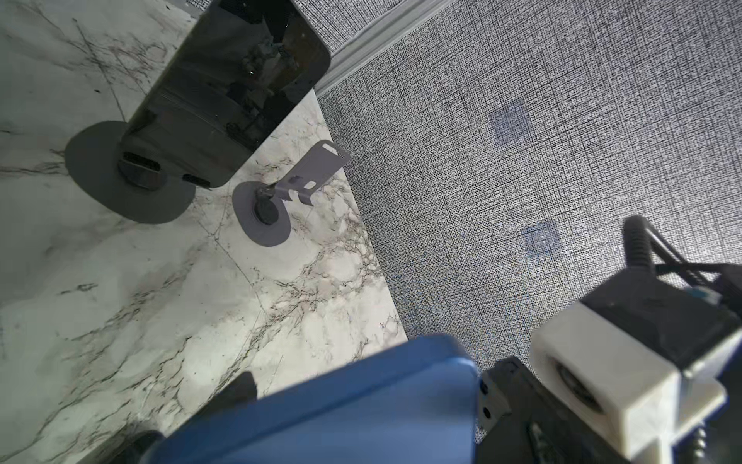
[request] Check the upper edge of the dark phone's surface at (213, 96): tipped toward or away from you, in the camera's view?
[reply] Toward.
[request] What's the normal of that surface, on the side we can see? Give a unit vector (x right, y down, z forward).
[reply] [0.43, 0.79, -0.43]
